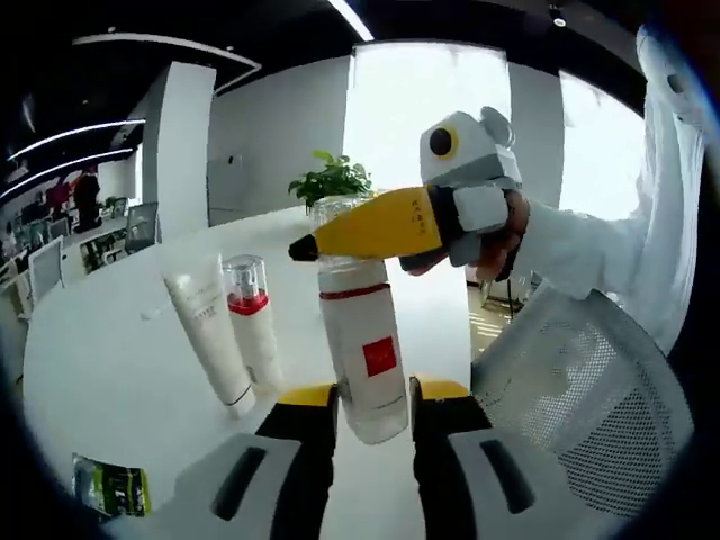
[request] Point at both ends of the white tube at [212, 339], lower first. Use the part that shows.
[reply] [245, 413] and [191, 262]
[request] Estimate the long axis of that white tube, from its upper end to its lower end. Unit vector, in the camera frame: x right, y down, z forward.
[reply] (-0.01, 0.94, 0.35)
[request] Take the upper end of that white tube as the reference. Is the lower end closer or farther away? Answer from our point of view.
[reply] farther away
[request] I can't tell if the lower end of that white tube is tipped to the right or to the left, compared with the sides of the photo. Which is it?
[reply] right
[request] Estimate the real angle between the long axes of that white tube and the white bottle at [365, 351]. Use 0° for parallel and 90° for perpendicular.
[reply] 22 degrees
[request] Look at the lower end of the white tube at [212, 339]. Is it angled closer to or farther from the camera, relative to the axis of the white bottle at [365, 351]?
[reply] farther
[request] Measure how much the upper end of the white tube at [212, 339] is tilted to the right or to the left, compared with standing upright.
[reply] left by 1 degree
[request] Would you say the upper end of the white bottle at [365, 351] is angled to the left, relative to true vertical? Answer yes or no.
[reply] yes
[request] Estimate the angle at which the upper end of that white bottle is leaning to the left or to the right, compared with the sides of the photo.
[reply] left by 12 degrees
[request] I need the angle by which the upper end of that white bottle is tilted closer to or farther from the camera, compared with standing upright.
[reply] farther by 19 degrees
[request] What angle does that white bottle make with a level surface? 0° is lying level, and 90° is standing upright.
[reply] 65 degrees
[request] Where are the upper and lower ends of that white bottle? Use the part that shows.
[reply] [346, 260] and [385, 441]
